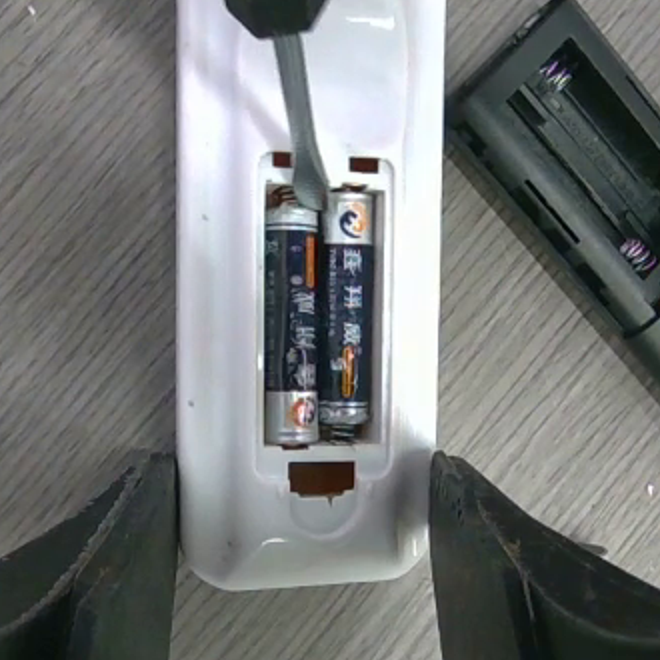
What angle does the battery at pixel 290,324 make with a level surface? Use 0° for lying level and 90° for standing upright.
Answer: 3 deg
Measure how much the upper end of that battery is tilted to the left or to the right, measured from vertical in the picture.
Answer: 0 deg
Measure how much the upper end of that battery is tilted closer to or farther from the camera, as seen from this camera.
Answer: 3 deg closer
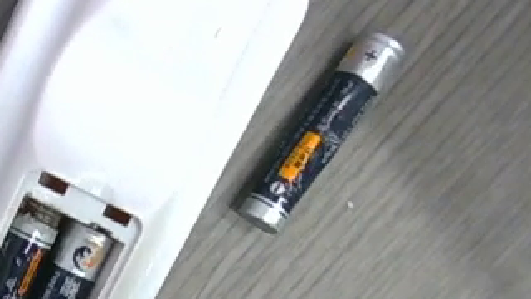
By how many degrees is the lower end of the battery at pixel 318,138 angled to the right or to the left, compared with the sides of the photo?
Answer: 36 deg left
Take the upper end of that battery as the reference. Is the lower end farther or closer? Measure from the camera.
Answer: closer
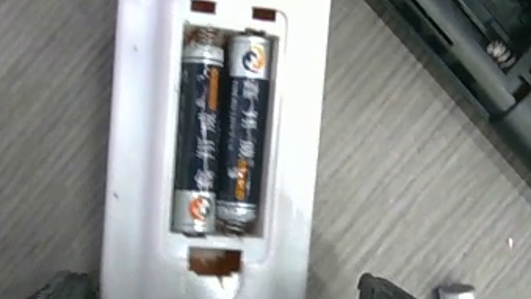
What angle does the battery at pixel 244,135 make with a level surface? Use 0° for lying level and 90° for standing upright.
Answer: 3 deg
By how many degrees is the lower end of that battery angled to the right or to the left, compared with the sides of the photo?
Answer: 6 deg left
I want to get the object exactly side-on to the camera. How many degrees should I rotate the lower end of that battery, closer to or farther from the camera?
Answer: turn it 1 deg closer to the camera
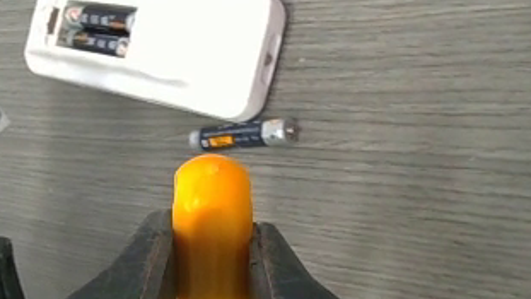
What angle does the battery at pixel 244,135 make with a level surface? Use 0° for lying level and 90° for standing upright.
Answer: 3 deg
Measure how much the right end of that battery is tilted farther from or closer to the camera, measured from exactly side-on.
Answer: 31 deg closer
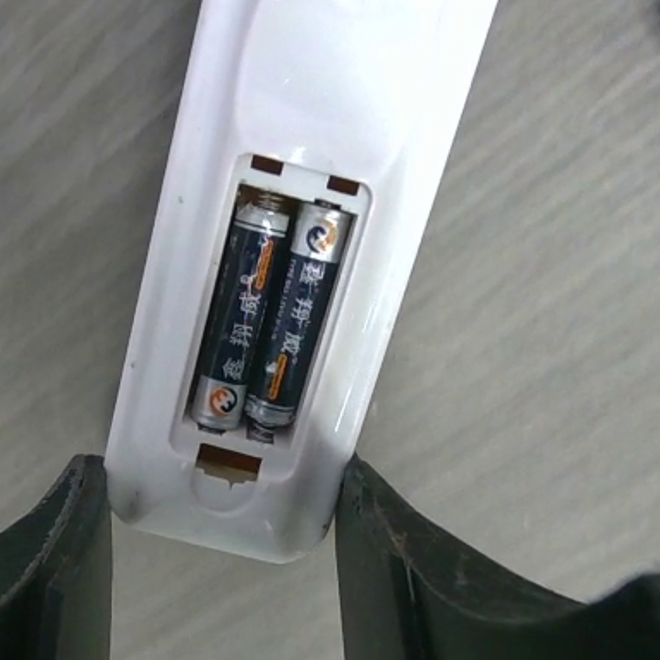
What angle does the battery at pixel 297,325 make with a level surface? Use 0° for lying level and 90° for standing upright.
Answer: 4 deg
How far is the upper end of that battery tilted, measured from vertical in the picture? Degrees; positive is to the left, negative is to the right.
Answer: -18
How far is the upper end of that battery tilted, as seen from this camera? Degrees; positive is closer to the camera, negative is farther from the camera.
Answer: 10
